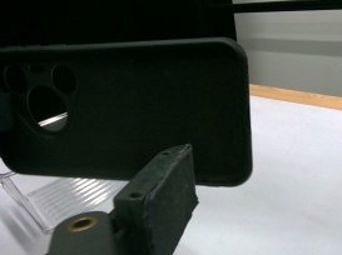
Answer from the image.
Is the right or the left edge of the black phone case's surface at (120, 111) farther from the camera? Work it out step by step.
Normal (right, down, forward): [-0.54, 0.14, -0.83]
Result: The left edge

